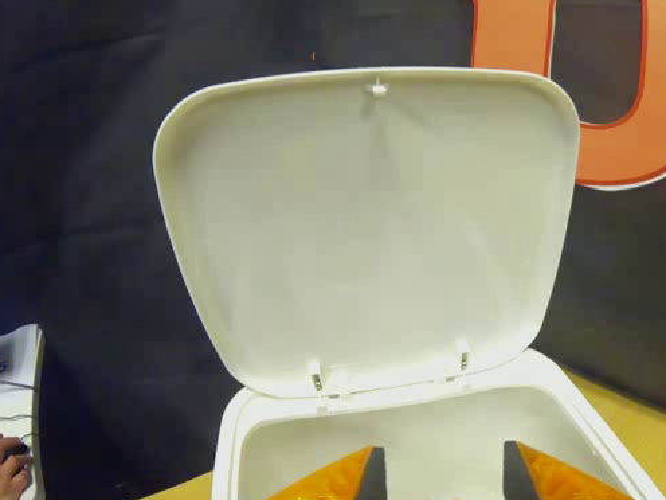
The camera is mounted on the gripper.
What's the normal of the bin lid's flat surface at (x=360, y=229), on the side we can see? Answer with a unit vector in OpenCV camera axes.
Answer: (0.08, 0.48, -0.87)
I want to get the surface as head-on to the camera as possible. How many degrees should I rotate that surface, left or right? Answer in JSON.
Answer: {"turn": "left", "degrees": 8}
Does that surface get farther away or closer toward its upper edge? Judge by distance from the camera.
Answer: closer
